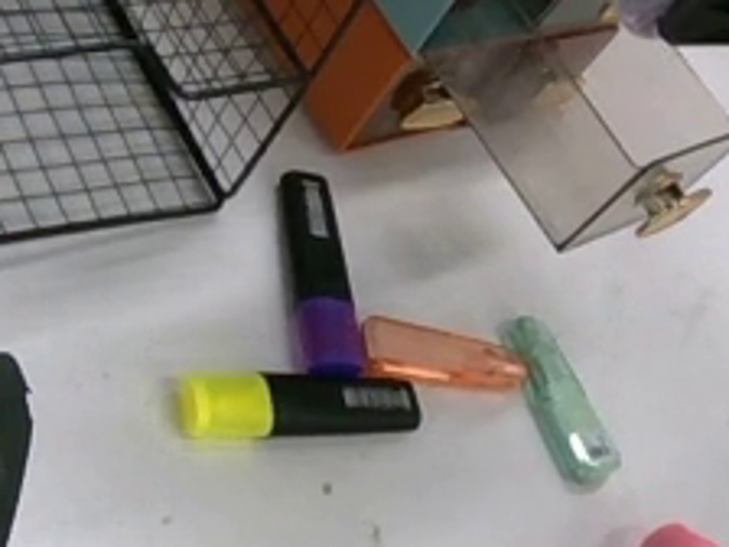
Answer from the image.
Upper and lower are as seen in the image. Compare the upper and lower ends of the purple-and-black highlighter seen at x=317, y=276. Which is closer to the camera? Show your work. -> Ends: upper x=299, y=172; lower x=334, y=380
Axis, lower to upper (right, down, forward): x=-0.16, y=-0.82, z=0.55
Result: Lower
